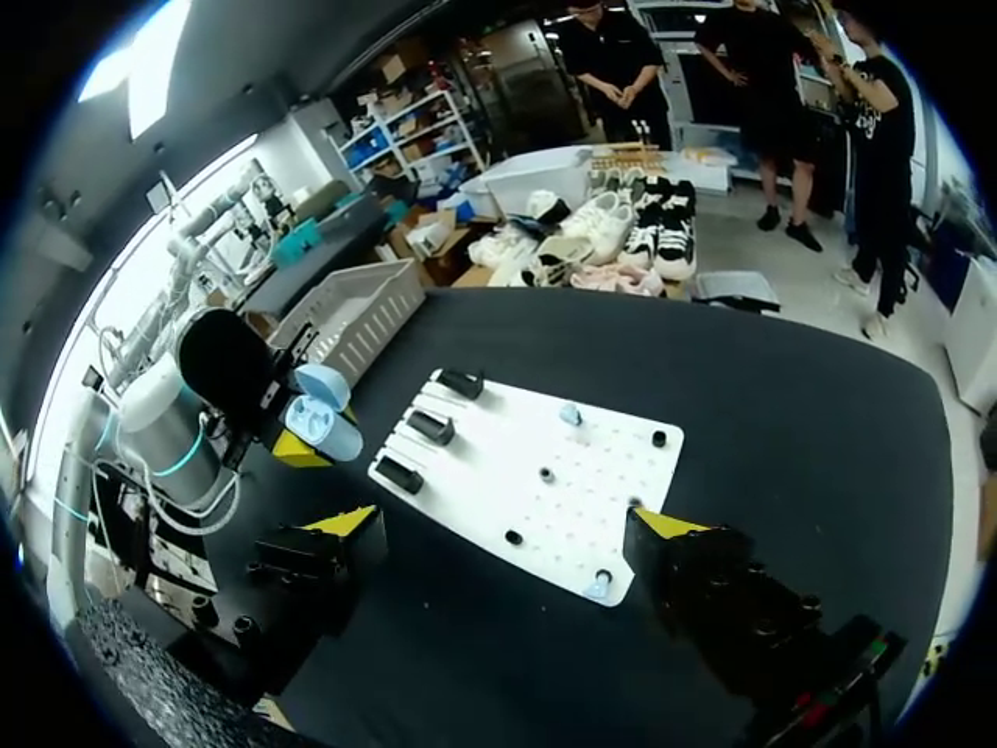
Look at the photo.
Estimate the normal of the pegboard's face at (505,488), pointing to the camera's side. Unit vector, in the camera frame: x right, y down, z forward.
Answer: (-0.37, -0.62, -0.70)
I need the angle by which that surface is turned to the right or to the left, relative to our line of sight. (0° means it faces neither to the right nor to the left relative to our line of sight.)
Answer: left by 22 deg
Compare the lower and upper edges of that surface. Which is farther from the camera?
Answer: upper
